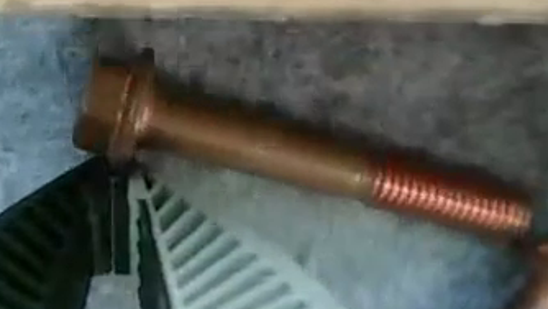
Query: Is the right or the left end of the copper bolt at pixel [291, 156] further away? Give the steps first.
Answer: Ends: left [83, 98]; right [530, 222]
Axis, right to left (right, down, forward): x=-0.95, y=-0.26, z=-0.18
Result: right
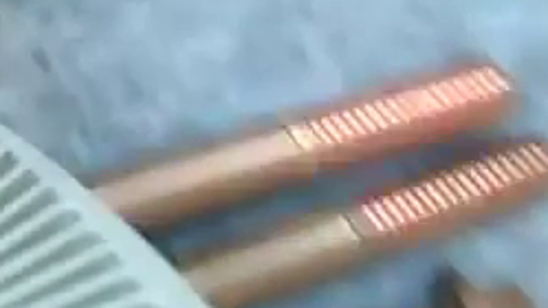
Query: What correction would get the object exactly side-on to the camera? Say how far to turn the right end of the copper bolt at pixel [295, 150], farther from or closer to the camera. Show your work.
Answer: Ends: right [511, 81]; left [102, 211]
Axis, left to right (right, down, forward): x=0.92, y=-0.34, z=0.18
Result: turn it closer to the camera by 12 degrees
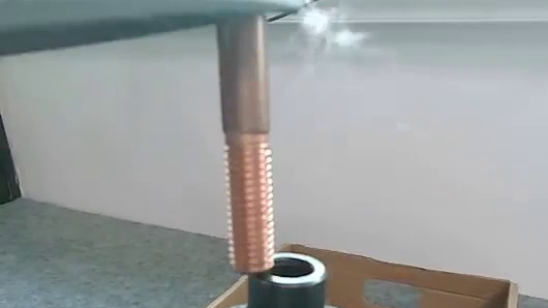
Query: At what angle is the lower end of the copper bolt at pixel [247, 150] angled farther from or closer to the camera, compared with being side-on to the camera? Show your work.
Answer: Ends: lower [250, 272]; upper [244, 15]
Axis, upper to lower (right, down, forward): x=0.00, y=1.00, z=-0.02
Result: closer by 2 degrees
